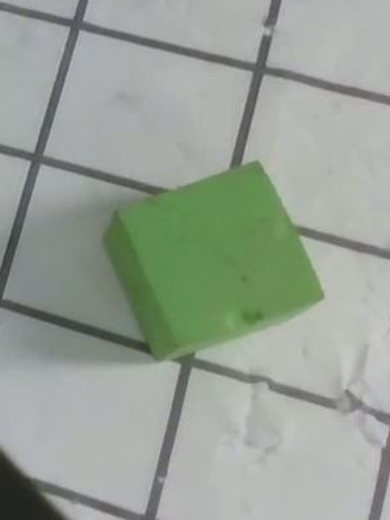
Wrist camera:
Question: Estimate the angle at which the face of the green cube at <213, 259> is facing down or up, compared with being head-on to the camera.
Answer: up by 12 deg

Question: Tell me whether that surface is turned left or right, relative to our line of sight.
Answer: right

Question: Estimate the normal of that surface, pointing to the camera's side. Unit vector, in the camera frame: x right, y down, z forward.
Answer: [0.17, -0.20, -0.96]

